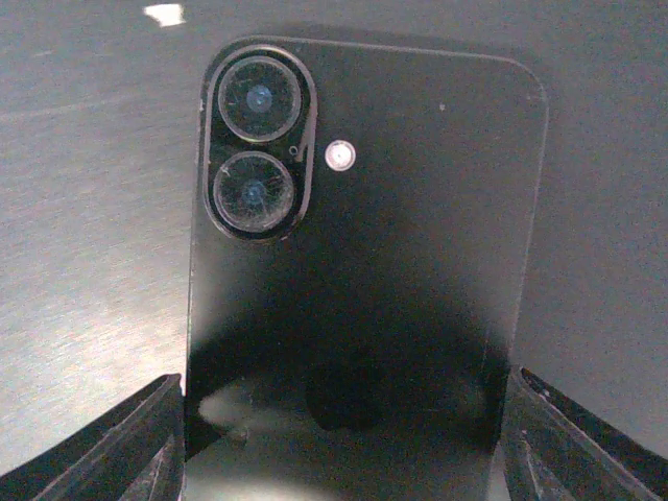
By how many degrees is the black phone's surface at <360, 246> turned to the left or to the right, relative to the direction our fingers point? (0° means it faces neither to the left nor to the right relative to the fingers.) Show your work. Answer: Normal (right, down, forward): x=0.03, y=0.08, z=-1.00
Fingers: x=0.01, y=-0.43, z=0.90
Result: Right by 3°.
